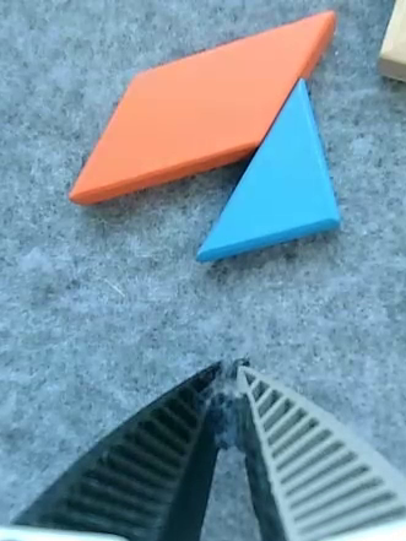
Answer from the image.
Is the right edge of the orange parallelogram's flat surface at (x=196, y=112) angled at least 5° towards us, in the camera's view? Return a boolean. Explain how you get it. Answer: Normal (right, down, forward): x=-0.26, y=-0.11, z=-0.96
Result: true
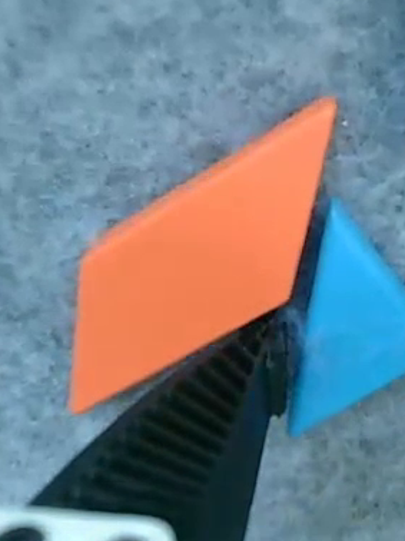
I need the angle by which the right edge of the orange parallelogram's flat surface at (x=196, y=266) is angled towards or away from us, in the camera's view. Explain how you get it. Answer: Normal (right, down, forward): x=-0.19, y=0.45, z=-0.87
Result: 13° towards
